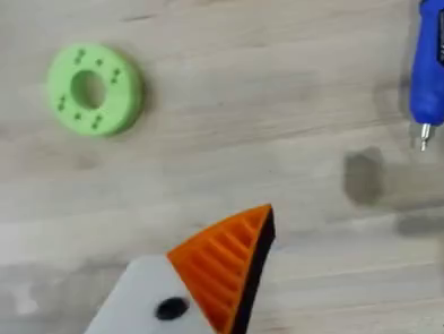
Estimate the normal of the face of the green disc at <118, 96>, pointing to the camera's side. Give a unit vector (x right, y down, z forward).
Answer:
(-0.40, 0.09, -0.91)
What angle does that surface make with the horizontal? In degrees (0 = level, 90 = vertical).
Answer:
0°.
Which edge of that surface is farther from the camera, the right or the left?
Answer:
The left edge.
